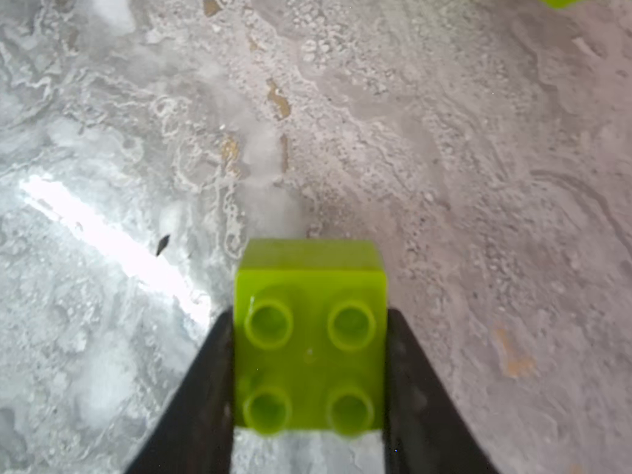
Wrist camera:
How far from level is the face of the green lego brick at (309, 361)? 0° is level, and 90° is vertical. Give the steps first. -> Normal (right, down, forward): (0.01, 0.18, -0.98)
Up: (0.03, 0.26, -0.97)
Result: 5°
